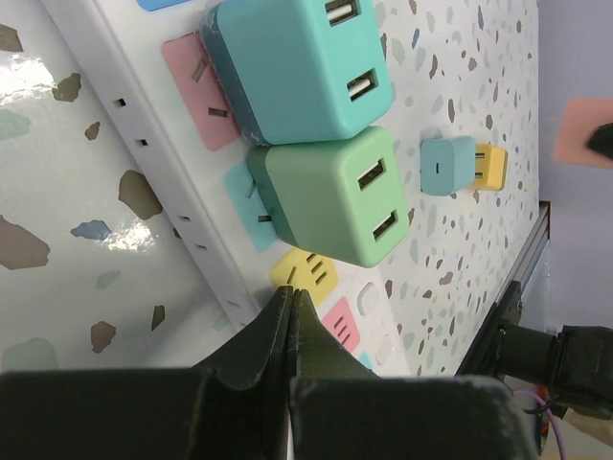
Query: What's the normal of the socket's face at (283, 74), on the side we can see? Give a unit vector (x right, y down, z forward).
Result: x=-0.56, y=0.59, z=-0.58
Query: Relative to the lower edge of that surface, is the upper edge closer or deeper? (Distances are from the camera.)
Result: Closer
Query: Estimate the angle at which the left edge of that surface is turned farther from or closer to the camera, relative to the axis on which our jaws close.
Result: 34 degrees farther
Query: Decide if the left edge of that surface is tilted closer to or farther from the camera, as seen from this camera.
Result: Farther
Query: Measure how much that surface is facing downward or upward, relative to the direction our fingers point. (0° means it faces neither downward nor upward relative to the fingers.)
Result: 2 degrees up
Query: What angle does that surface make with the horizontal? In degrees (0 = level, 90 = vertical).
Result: 87 degrees
